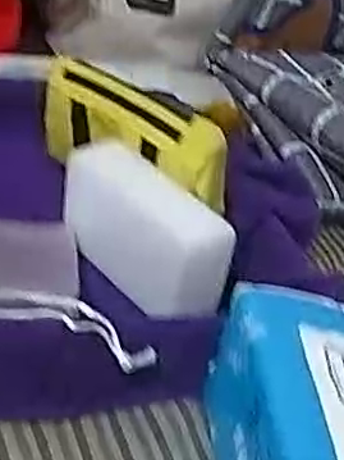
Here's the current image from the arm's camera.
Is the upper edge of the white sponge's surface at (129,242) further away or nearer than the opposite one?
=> Nearer
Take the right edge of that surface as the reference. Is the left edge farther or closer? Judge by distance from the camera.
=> Farther
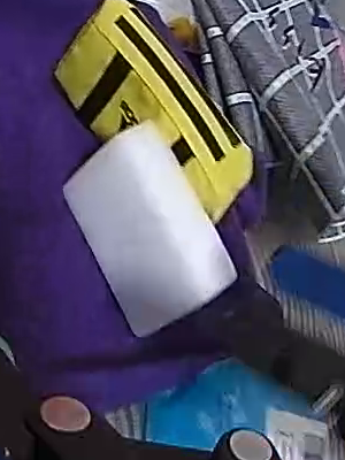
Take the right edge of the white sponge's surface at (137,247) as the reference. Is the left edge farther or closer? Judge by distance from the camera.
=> Farther
